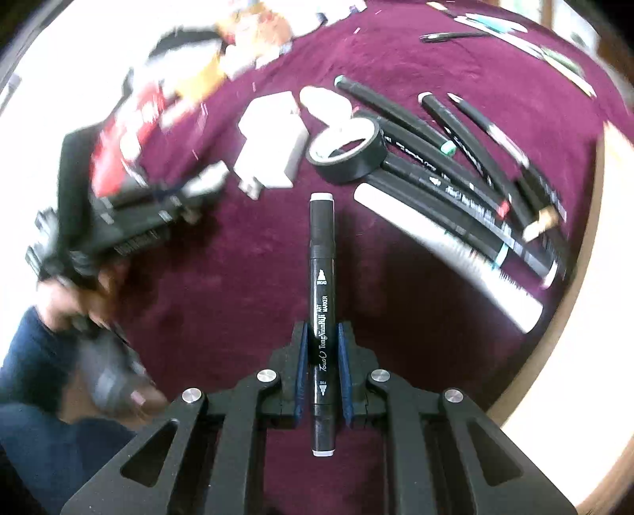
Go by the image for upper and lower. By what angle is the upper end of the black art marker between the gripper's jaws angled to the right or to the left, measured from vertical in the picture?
1° left.

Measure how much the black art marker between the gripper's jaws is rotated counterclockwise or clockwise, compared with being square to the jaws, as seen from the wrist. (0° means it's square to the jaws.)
1° CCW.

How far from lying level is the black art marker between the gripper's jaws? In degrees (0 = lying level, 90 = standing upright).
8°.

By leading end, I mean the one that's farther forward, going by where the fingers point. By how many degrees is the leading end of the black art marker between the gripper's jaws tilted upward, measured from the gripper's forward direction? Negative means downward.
68

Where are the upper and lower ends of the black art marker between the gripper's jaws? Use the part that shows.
[320, 193] and [325, 456]

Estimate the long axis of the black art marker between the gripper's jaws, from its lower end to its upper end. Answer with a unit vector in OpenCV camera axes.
[-0.02, -0.98, 0.17]

